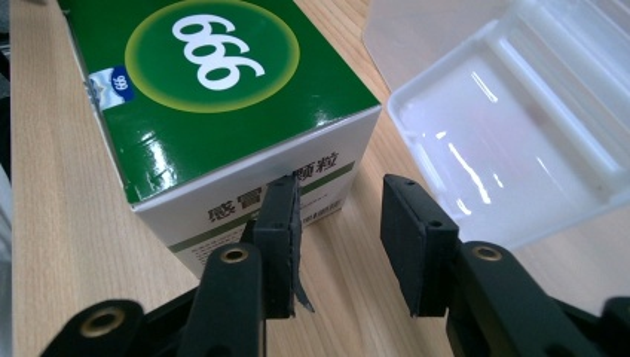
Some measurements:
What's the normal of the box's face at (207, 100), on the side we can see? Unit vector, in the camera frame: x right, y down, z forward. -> (0.11, -0.49, -0.87)
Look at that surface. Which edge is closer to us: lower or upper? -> lower
